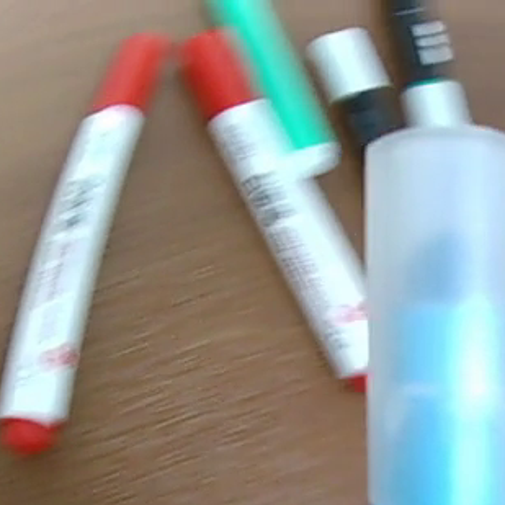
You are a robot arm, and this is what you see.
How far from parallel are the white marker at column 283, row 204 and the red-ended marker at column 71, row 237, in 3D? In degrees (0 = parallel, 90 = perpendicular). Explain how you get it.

Ends: upper column 194, row 37; lower column 377, row 380
Axis, lower to upper (right, down, forward): x=-0.44, y=-0.84, z=0.31
Other ends: upper column 148, row 33; lower column 24, row 454
Other axis, lower to upper: x=0.13, y=-0.87, z=0.47
Result: 35 deg

